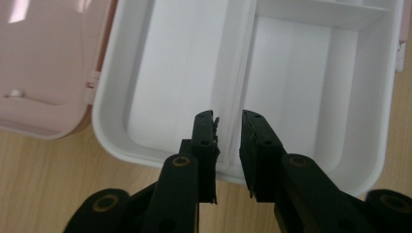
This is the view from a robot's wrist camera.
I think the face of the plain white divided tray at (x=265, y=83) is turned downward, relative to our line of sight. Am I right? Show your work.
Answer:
Normal (right, down, forward): (-0.04, -0.07, -1.00)
Result: no
